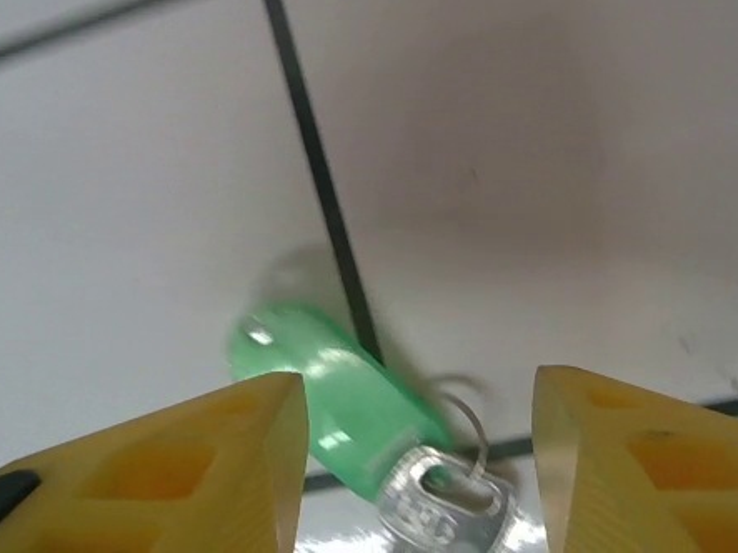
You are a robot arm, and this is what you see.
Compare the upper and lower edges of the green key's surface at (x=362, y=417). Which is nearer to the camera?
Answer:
the upper edge
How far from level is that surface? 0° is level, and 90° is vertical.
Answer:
4 degrees
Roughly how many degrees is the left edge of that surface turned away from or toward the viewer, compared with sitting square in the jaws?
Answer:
away from the viewer by 7 degrees
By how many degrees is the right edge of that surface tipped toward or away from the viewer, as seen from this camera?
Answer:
toward the viewer by 12 degrees
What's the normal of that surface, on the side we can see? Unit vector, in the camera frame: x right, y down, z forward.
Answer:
[-0.18, 0.26, -0.95]
